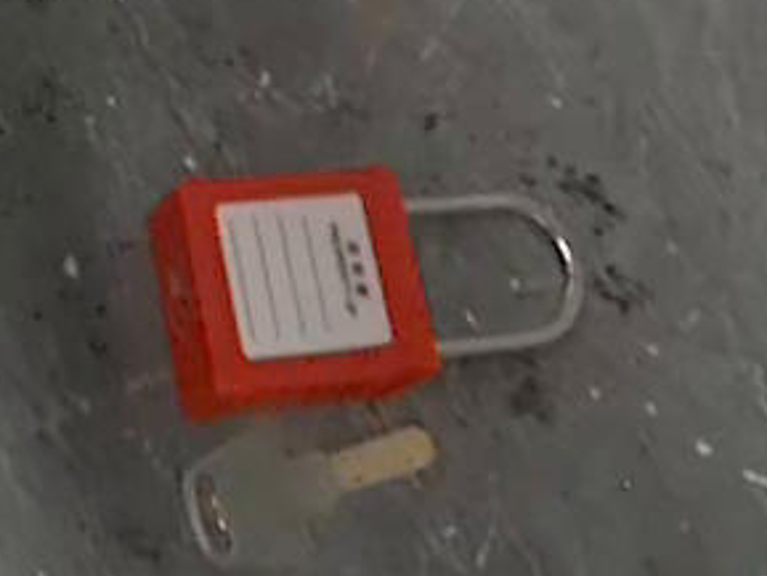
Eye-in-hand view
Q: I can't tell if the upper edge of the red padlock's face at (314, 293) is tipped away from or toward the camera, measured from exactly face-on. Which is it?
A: away from the camera
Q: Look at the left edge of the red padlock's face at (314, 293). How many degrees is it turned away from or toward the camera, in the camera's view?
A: 25° toward the camera
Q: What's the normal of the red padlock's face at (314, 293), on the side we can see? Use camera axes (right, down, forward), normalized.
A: [0.44, -0.28, -0.85]
